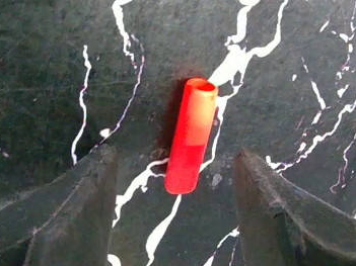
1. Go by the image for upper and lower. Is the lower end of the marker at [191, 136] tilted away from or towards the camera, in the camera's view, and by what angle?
31 deg away
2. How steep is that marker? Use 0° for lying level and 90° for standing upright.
1 deg
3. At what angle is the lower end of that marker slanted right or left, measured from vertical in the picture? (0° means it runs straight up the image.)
13 deg left
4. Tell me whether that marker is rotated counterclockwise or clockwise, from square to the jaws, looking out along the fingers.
Clockwise
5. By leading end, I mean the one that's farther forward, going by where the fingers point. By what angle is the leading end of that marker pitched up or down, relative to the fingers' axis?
67 deg up
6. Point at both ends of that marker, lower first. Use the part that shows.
[177, 195] and [204, 79]
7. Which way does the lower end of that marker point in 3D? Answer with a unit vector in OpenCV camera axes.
x=-0.18, y=0.84, z=0.51
